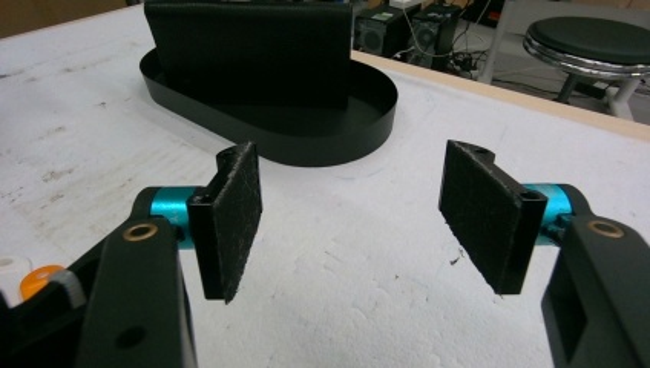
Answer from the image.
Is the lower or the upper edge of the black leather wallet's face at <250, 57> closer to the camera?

Upper.

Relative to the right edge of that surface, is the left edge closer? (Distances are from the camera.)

Nope.

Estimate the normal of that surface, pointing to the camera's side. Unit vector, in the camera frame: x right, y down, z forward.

(-0.10, 0.64, -0.76)

